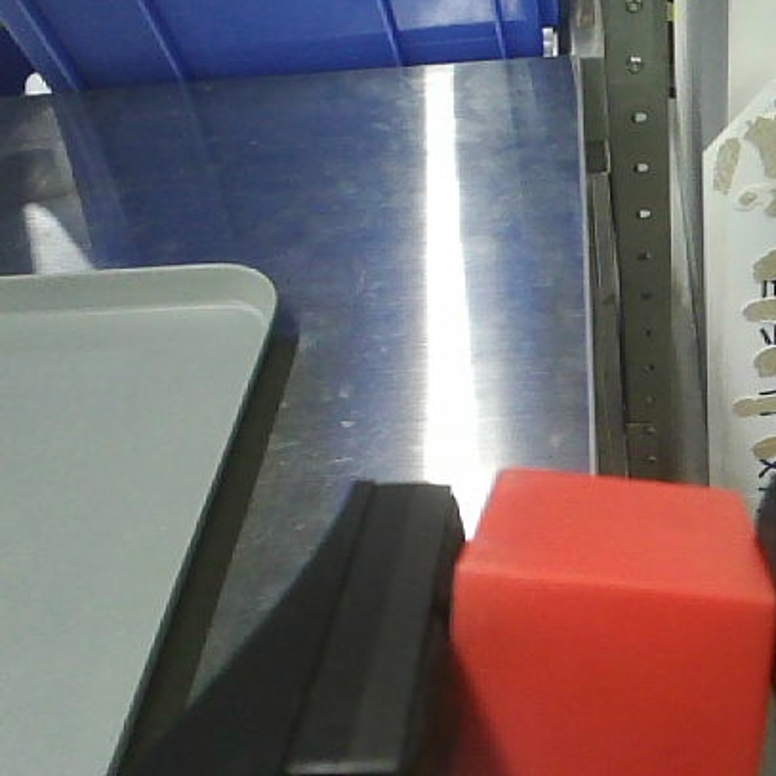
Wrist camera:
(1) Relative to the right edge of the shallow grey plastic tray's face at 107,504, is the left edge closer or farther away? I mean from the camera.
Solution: farther away
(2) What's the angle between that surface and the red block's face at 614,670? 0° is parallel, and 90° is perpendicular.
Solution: 60 degrees
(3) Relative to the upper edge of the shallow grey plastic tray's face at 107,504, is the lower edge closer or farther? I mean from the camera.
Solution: closer
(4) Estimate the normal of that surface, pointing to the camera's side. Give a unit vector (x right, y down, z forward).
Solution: x=-0.21, y=-0.66, z=-0.72
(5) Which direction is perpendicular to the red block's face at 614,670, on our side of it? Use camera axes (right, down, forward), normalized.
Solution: x=-0.20, y=0.32, z=-0.93
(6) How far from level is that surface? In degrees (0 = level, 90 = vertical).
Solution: 62 degrees
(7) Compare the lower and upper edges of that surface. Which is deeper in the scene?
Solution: the lower edge
